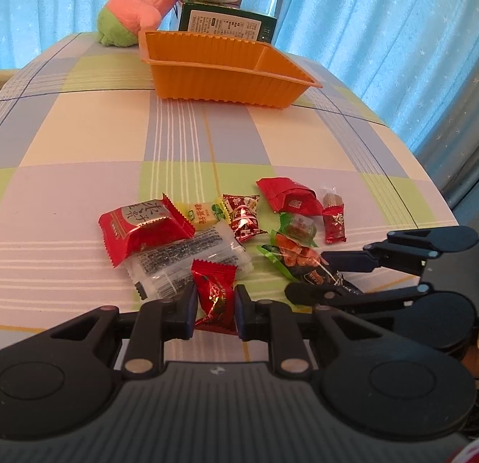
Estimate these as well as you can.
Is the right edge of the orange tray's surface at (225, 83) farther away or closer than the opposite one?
Farther away.
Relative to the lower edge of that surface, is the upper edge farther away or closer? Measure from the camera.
Closer.
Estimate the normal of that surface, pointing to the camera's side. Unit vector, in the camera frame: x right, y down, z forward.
(0.16, 0.95, -0.27)
